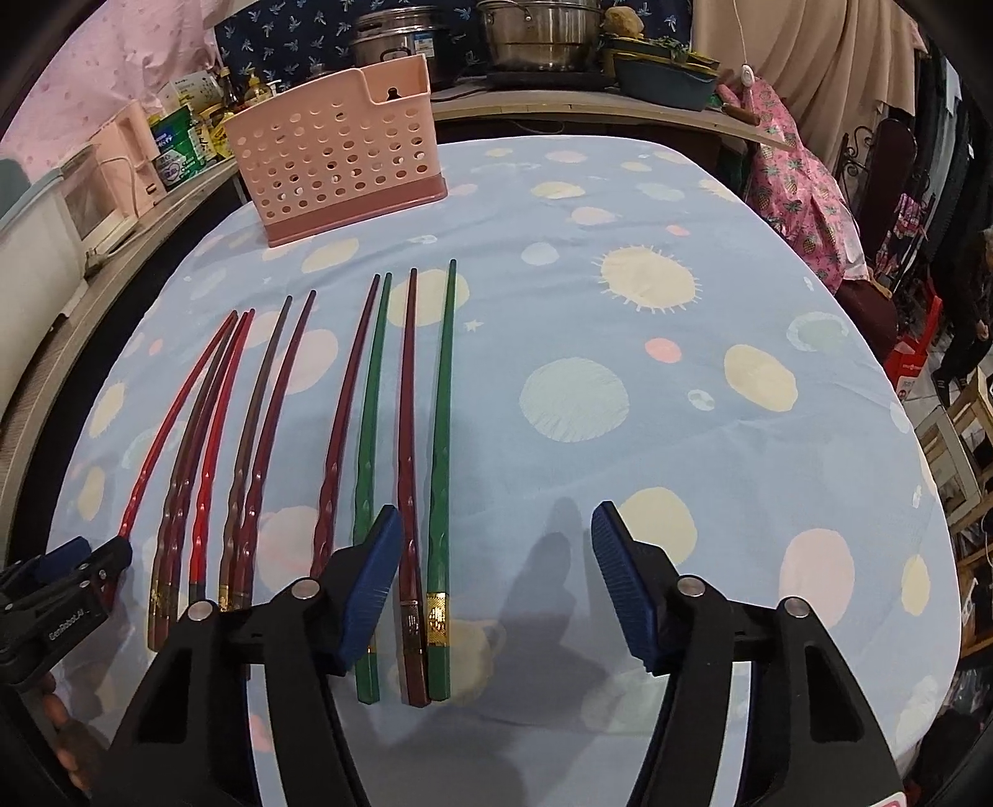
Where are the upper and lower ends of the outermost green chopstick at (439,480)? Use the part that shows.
(453,259) and (440,700)
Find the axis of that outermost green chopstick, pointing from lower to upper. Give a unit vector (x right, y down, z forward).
[-0.04, -0.80, 0.60]
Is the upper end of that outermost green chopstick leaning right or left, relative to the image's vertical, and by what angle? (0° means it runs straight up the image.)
2 degrees right
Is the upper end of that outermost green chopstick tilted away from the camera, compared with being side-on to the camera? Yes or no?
yes
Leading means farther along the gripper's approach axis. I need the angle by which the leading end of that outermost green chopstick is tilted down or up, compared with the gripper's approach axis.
40 degrees up
